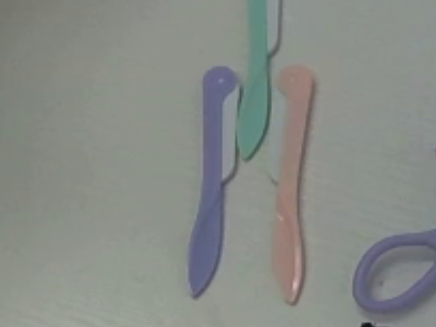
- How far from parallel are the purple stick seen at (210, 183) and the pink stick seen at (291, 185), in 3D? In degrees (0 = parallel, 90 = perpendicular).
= 3°.
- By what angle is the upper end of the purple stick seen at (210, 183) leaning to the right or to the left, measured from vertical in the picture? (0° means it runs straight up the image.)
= Right by 3°.
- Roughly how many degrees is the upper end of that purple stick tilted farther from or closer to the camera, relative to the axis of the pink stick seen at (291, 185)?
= Farther by 1°.
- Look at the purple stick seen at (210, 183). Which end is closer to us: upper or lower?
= Lower.
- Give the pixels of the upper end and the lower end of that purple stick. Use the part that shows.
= (216, 66) and (204, 299)
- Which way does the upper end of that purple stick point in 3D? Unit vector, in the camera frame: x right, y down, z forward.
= x=0.04, y=-0.90, z=0.44
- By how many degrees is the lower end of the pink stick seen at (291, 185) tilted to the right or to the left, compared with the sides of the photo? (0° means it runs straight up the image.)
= Left by 4°.
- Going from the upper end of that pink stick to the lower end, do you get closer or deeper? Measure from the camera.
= Closer.
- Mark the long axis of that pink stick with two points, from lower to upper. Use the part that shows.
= (282, 302) and (300, 67)
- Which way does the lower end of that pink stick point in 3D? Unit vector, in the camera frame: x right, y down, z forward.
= x=-0.09, y=0.90, z=-0.42
